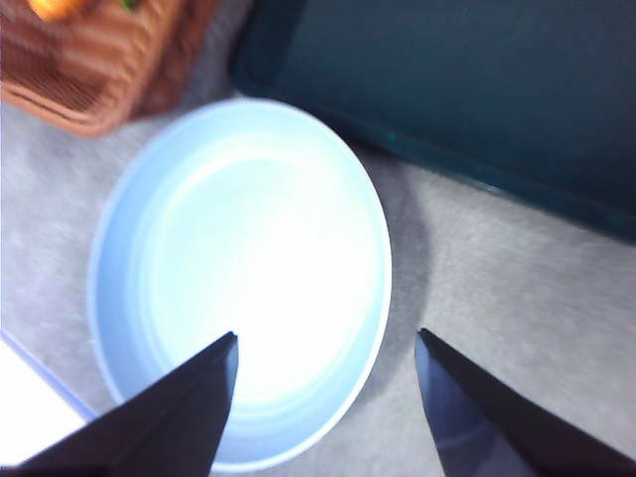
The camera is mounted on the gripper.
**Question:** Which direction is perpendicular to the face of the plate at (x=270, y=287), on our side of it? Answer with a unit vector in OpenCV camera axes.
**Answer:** [-0.42, -0.15, -0.90]

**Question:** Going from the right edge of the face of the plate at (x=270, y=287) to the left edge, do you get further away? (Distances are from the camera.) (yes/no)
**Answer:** Yes

